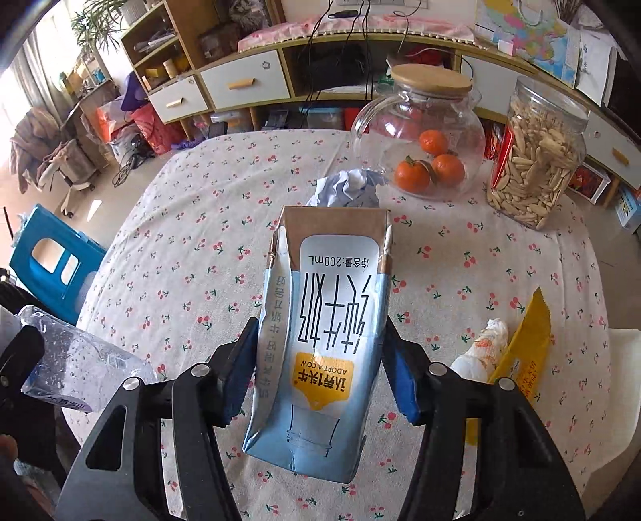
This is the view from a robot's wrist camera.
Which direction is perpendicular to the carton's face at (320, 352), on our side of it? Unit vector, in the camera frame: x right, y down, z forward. [-0.25, -0.27, -0.93]
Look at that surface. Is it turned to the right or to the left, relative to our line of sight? to the left
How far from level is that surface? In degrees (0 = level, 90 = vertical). 14°
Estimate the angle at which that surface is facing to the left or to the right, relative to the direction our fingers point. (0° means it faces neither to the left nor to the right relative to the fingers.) 17° to the left
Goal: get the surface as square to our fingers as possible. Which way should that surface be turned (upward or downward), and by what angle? turn it 31° downward
